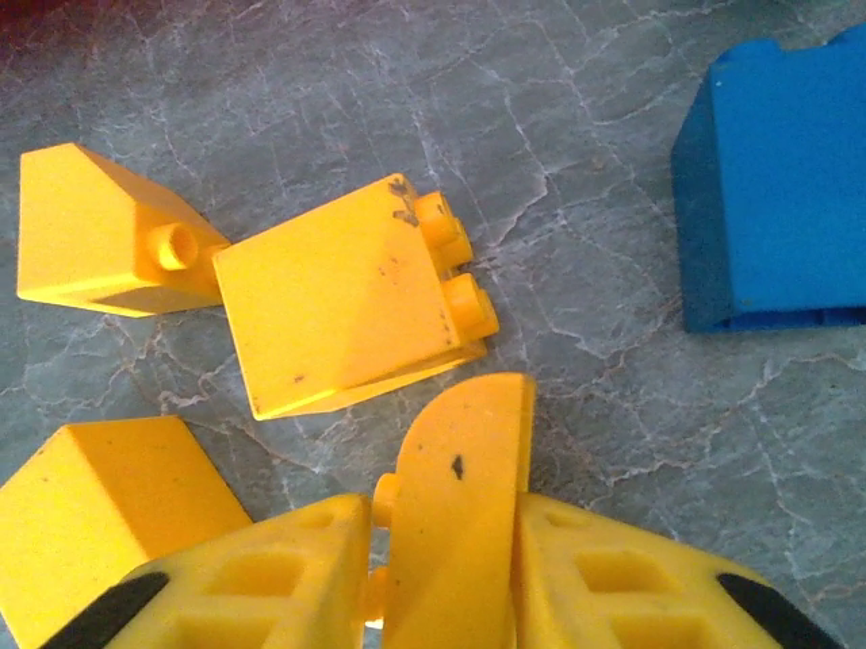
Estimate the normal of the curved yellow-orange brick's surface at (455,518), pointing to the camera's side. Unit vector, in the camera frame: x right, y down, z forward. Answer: (-0.10, -0.25, -0.96)
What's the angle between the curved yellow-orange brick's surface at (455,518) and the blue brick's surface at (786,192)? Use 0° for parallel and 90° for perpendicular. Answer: 13 deg
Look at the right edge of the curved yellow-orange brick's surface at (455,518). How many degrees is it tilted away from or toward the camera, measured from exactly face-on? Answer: toward by 4 deg
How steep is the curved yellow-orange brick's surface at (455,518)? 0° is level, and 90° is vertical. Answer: 12 deg
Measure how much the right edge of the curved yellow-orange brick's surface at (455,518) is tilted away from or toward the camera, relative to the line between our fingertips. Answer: toward by 5 deg
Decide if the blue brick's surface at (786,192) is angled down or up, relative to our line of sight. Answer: up
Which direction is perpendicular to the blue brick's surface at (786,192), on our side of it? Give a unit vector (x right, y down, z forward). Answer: (-0.28, -0.11, -0.95)
